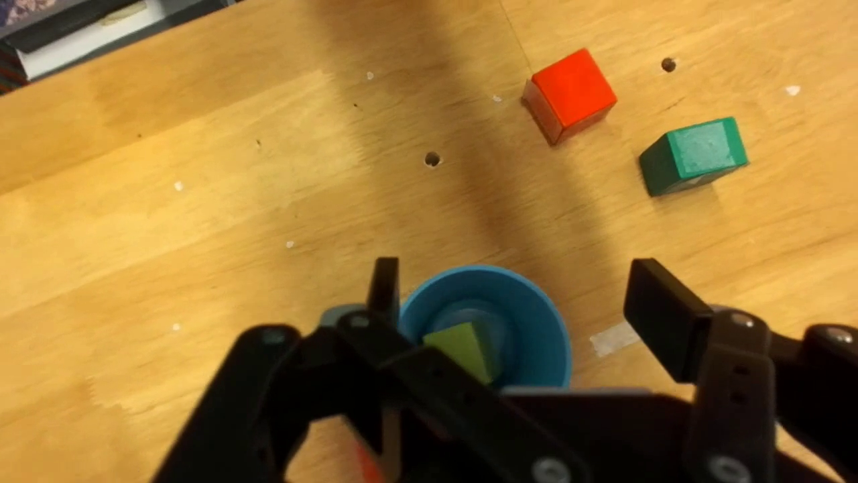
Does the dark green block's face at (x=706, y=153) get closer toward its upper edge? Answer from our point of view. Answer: no
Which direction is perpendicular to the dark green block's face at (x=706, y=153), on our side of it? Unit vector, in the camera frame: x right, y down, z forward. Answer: (-0.03, -0.09, -1.00)
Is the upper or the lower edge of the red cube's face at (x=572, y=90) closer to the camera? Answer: the lower edge
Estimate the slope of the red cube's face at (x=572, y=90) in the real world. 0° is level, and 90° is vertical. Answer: 1°
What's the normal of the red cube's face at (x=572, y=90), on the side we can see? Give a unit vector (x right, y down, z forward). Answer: (-0.03, -0.14, -0.99)
